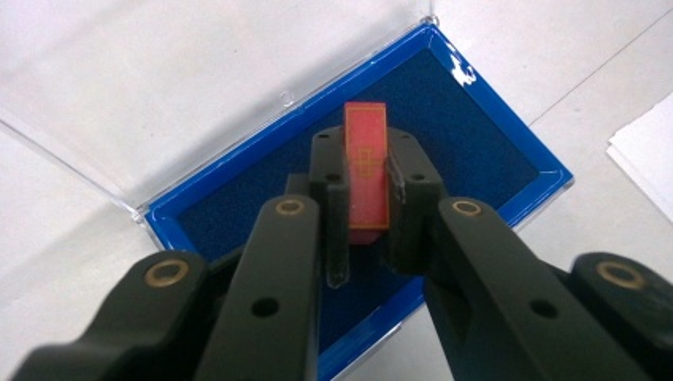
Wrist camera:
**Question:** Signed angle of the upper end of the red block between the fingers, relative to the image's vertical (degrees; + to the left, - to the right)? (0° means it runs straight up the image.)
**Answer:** 3

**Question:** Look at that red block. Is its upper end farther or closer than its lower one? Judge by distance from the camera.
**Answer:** Farther.

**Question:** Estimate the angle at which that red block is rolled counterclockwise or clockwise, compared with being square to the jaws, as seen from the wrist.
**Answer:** 2° counterclockwise.

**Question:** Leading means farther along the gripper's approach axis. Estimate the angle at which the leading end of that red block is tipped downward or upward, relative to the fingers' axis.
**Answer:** 64° upward.

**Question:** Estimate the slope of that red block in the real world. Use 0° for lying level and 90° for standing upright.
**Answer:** 5°.

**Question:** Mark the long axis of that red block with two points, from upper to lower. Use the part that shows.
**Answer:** x=365, y=101 and x=371, y=243

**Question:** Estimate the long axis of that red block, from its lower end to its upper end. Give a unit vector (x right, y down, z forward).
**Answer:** (-0.03, -0.99, 0.14)

